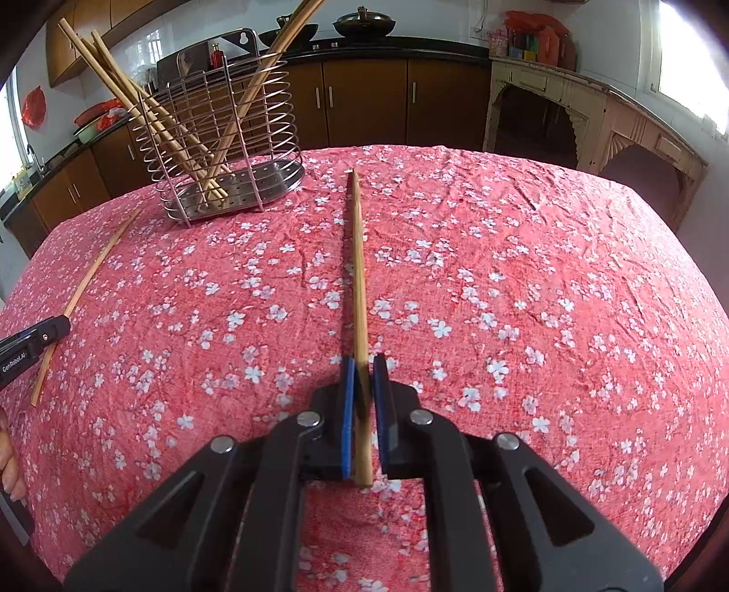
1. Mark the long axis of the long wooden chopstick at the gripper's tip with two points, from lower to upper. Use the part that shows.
(366, 486) and (356, 170)
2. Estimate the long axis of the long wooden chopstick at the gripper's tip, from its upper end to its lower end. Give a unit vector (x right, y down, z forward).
[0.03, 0.75, -0.66]
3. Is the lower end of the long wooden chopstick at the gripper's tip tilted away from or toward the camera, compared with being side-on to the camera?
toward the camera
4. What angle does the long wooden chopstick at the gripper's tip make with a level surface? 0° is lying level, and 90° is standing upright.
1 deg
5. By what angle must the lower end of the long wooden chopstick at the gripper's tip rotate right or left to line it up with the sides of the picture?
turn it 2 deg left
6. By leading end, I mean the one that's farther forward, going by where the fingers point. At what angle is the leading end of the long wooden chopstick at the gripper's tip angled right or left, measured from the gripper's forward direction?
2 deg left
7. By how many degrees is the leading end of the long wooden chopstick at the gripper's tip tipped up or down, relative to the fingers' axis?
34 deg up
